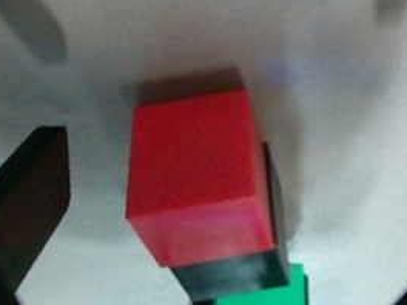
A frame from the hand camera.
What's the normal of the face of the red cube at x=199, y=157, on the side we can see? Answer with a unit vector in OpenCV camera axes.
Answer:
[-0.22, -0.51, -0.83]
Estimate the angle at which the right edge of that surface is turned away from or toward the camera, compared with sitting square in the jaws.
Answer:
6° toward.
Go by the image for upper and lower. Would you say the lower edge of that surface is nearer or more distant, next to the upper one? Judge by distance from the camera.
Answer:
Nearer.
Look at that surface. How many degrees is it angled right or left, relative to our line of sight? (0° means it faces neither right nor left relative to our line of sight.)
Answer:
15° left.
